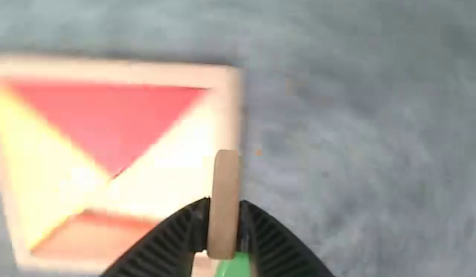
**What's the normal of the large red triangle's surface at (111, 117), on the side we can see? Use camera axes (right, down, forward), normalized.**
(-0.01, 0.38, -0.93)

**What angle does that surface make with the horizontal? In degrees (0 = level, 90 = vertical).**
2 degrees

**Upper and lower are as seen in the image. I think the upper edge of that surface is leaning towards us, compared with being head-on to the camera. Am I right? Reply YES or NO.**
YES

